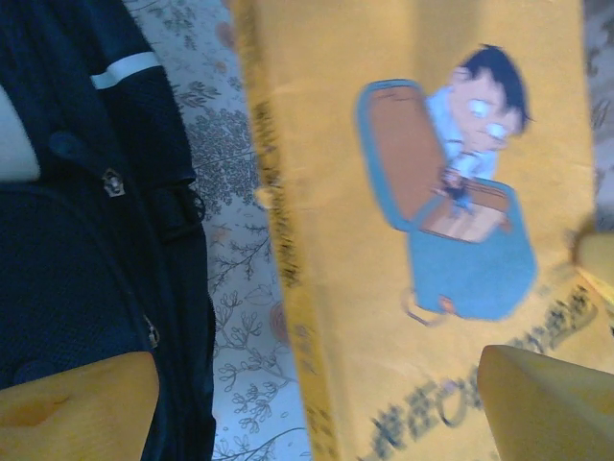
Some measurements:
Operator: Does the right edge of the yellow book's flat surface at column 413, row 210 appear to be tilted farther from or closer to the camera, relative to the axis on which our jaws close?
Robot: Farther
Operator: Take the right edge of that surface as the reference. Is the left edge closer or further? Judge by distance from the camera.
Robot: Closer
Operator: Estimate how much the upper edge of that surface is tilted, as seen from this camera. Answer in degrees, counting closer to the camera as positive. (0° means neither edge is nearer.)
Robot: -7
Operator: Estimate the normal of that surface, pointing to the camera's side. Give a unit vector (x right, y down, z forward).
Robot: (0.33, -0.06, -0.94)
